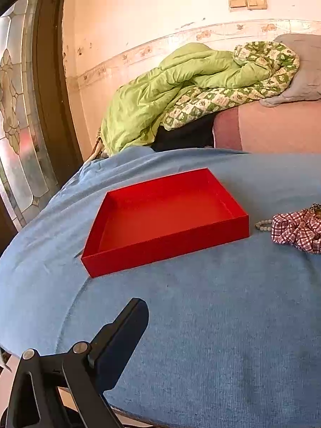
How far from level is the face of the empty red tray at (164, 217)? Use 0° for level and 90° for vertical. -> 3°
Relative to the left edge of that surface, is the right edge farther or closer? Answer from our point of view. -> closer
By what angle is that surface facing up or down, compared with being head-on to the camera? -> up by 61°
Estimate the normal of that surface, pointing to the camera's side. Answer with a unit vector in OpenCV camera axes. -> [-0.24, -0.85, -0.46]
